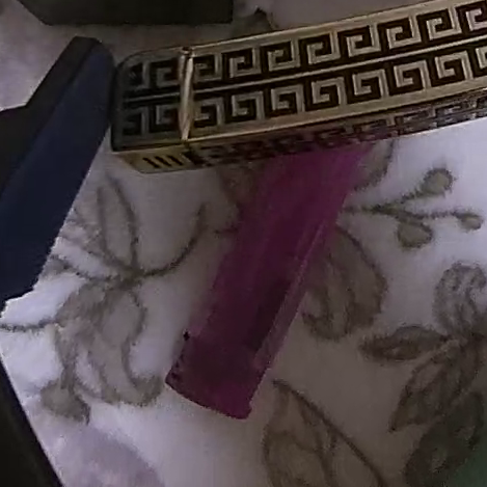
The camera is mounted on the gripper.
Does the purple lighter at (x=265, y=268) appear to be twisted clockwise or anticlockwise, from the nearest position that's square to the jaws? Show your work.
Ends: upper (x=327, y=128); lower (x=199, y=404)
Axis, lower to upper (right, down, forward): x=0.41, y=-0.91, z=-0.05
Fingers: x=0.09, y=-0.75, z=0.66
Result: Clockwise.
